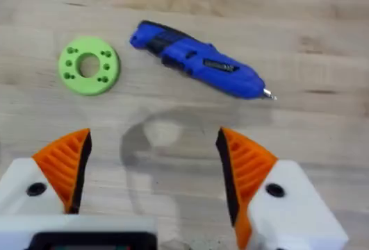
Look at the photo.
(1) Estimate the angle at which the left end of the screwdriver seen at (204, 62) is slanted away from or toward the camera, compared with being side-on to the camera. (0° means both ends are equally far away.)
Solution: 0°
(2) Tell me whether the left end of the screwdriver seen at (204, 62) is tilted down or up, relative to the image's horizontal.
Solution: up
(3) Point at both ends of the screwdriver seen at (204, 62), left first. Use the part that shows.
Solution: (135, 27) and (276, 99)
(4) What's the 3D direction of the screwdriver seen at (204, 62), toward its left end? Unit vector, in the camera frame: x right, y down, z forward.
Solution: [-0.88, -0.48, -0.04]
